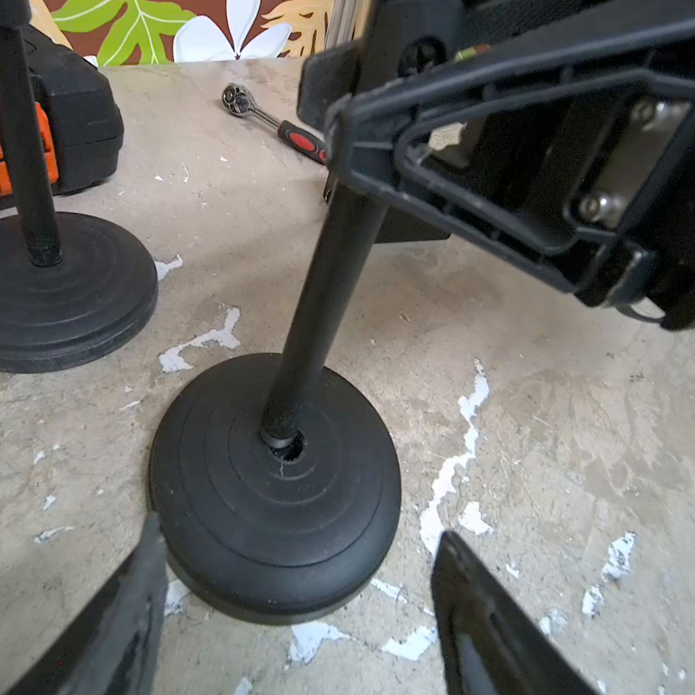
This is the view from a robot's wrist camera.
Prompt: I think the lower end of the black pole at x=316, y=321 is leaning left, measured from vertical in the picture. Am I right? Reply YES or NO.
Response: YES

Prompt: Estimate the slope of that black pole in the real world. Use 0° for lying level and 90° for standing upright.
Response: 86°

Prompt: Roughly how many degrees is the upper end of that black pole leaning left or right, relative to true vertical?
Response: 3° right

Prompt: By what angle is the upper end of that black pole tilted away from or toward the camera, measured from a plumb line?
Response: 3° away

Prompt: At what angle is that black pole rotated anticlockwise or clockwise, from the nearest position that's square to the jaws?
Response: 16° clockwise

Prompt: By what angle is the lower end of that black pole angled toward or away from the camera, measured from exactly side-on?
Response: 43° away

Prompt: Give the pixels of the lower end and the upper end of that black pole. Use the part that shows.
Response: x=269, y=448 and x=363, y=194

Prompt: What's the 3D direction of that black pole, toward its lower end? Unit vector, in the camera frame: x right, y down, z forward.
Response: (-0.33, 0.69, 0.65)

